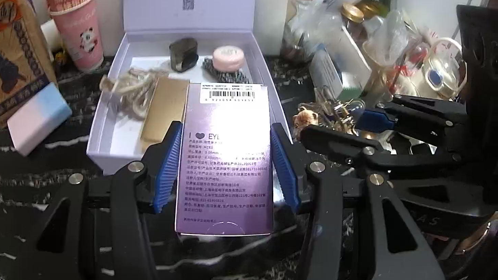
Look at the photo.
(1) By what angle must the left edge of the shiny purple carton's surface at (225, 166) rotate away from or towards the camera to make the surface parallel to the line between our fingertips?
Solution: turn it away from the camera by 2°
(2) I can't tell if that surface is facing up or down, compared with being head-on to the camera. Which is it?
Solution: up
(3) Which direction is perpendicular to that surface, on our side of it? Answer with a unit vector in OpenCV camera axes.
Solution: (0.16, -0.27, -0.95)
